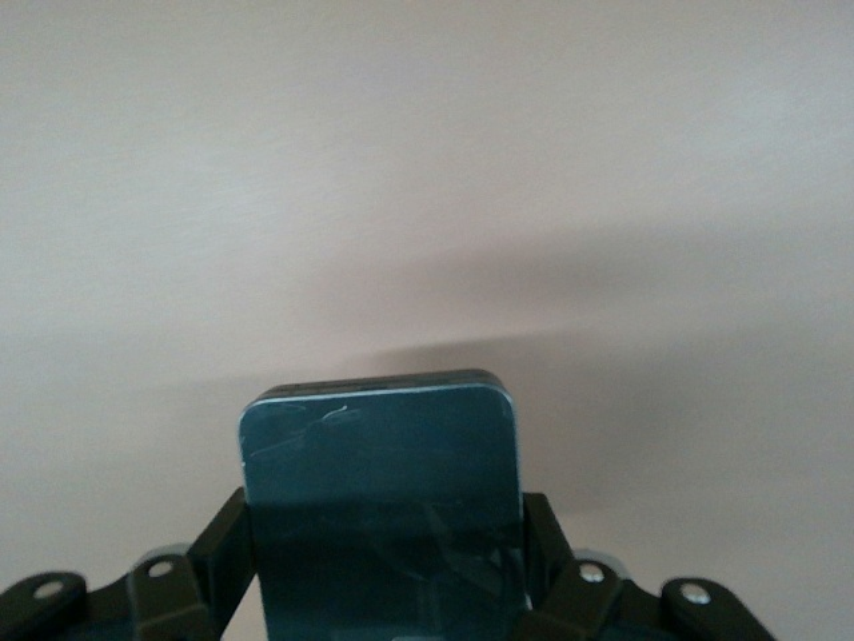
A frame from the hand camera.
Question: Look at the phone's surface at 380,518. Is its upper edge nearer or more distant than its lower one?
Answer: nearer

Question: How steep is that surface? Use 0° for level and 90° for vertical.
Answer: 4°

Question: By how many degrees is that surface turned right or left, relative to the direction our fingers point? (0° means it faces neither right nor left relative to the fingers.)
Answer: 2° left

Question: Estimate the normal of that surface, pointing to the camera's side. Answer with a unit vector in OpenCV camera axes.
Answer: [-0.03, 0.10, -1.00]

